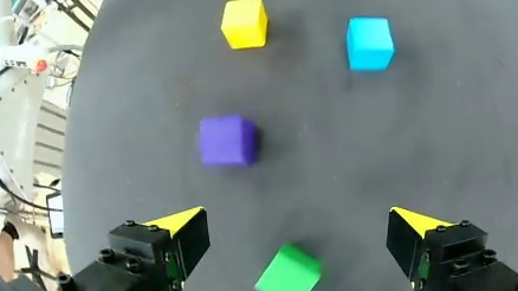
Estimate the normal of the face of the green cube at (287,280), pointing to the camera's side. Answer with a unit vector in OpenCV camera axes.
[-0.24, -0.18, -0.95]
